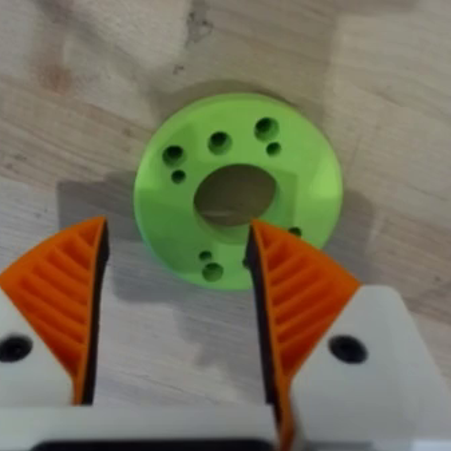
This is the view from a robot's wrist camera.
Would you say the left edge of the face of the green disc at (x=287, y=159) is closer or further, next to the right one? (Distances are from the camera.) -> Closer.
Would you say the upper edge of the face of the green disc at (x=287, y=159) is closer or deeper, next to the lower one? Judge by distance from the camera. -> Closer.
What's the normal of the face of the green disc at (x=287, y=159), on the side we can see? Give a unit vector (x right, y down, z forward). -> x=0.10, y=0.41, z=-0.91
